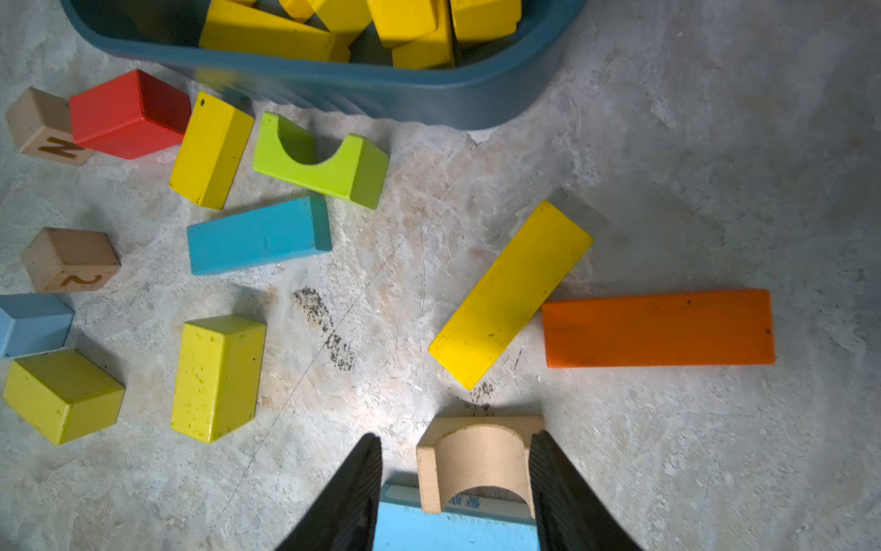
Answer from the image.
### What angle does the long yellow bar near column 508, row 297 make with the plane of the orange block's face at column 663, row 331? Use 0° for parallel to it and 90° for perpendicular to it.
0 degrees

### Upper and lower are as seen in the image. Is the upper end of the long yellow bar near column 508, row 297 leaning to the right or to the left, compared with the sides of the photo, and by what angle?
to the right by 38 degrees

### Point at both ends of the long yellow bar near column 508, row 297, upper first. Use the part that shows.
column 570, row 219 and column 449, row 372

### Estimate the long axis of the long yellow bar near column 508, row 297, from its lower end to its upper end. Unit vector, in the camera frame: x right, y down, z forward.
[0.61, -0.77, -0.16]

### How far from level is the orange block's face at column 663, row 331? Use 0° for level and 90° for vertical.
1 degree

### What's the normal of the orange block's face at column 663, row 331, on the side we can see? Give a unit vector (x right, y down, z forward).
[-0.23, 0.02, -0.97]

